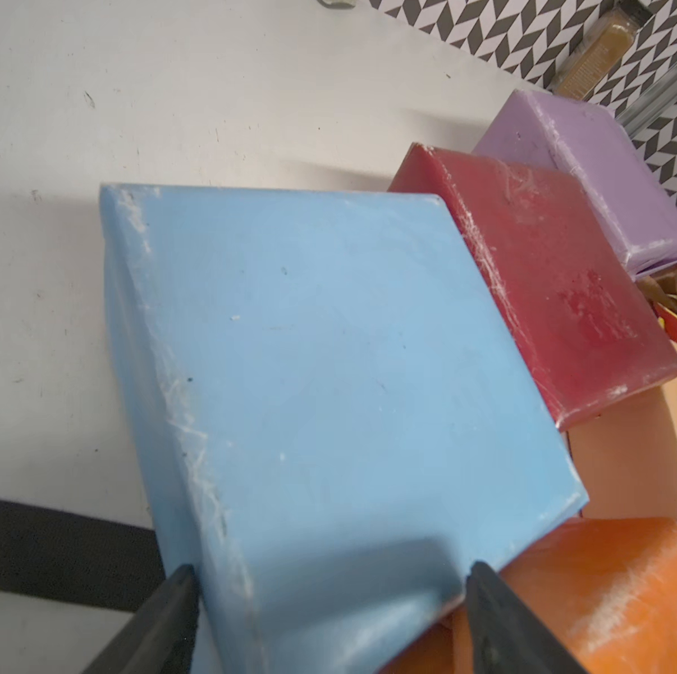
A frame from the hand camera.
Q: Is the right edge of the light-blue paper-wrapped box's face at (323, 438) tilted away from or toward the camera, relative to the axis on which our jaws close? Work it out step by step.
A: Normal (right, down, forward): [0.49, -0.44, -0.75]
Line between the fingertips: [0.99, 0.00, 0.10]
Result: away
